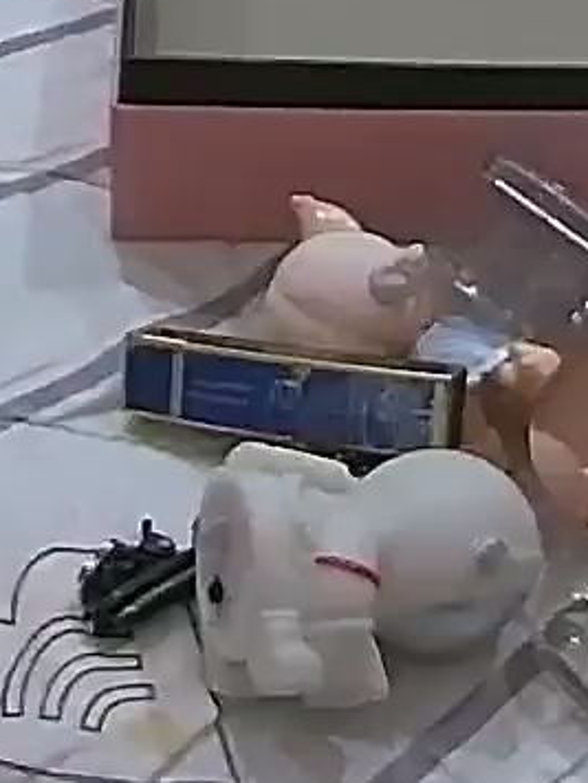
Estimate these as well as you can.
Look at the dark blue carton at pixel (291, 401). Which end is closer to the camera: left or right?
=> The right end.
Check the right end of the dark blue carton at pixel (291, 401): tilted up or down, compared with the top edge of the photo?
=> Down.
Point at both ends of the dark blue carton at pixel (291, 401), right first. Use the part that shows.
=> (463, 428) and (119, 368)
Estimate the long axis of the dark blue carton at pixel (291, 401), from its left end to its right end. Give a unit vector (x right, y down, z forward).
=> [0.94, 0.16, -0.31]
